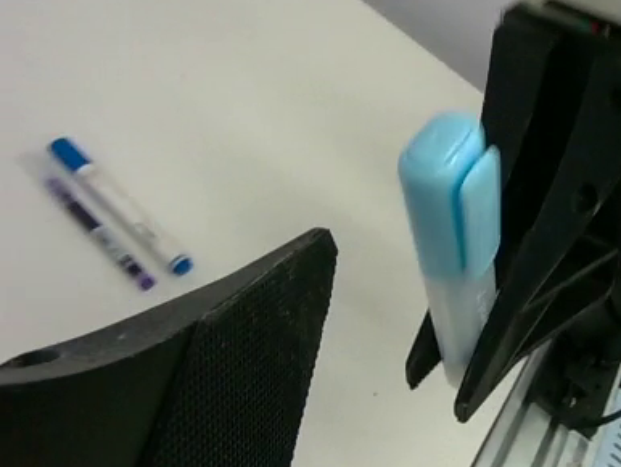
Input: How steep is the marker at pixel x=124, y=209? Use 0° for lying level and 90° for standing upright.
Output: 0°
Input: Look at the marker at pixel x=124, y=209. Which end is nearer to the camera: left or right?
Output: right
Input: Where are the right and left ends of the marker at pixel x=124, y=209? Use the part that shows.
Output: x=188, y=271 and x=54, y=141
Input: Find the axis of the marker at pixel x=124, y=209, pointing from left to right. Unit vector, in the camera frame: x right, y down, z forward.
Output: [0.69, 0.67, -0.26]
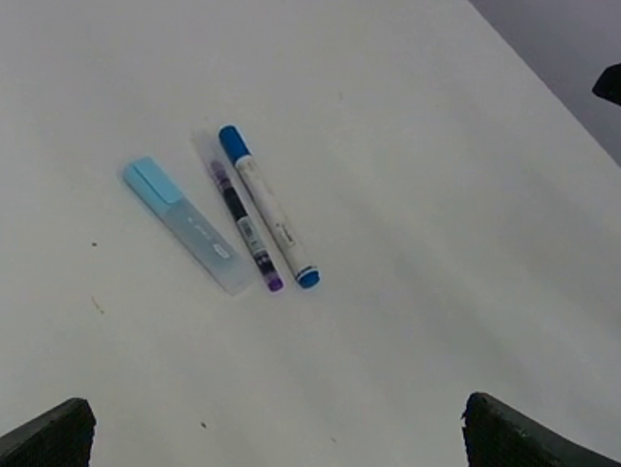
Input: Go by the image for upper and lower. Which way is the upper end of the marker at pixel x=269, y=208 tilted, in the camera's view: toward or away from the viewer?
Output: away
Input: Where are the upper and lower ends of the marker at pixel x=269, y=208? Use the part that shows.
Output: x=224, y=126 and x=312, y=286
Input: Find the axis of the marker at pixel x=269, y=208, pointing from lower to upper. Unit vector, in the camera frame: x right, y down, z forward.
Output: [-0.45, -0.79, 0.42]
